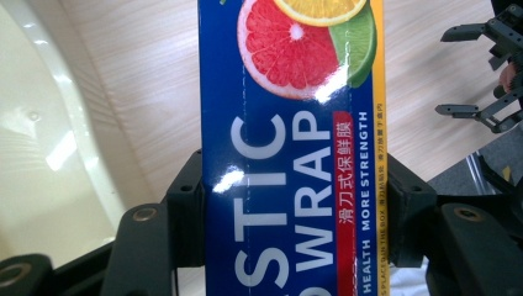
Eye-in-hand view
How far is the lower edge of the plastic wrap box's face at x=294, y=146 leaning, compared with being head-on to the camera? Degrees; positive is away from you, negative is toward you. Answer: -1
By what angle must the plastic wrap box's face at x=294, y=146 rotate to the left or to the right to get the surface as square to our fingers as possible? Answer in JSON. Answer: {"turn": "left", "degrees": 1}
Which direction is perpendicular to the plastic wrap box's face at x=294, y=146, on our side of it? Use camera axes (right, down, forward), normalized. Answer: [0.01, -0.01, -1.00]
